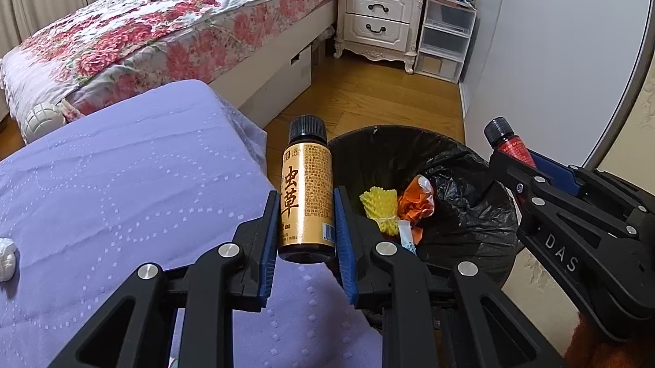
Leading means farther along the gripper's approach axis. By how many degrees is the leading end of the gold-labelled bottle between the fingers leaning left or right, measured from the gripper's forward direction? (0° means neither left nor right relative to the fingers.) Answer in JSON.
{"direction": "left", "degrees": 2}

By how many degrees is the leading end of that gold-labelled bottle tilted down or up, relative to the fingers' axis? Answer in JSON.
{"direction": "up", "degrees": 33}

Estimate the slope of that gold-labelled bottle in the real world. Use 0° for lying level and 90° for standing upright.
7°.

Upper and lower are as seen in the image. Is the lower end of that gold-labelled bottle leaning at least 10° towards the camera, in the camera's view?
Yes.

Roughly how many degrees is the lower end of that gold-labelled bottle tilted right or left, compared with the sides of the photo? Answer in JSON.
{"direction": "right", "degrees": 2}

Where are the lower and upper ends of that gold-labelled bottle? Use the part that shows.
(310, 263) and (304, 115)

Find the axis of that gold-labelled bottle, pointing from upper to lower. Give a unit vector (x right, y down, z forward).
x=0.07, y=0.86, z=-0.50

